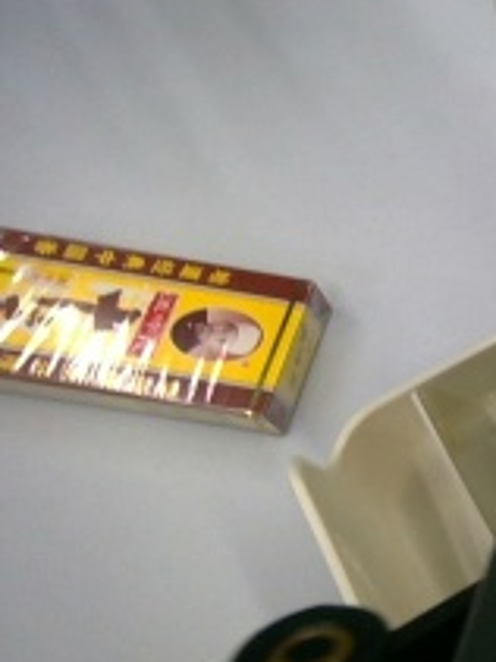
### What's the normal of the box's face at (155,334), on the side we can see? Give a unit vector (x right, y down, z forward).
(-0.35, -0.41, -0.84)

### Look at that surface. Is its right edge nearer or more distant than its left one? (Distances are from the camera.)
Nearer

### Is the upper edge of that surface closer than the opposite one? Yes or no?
No

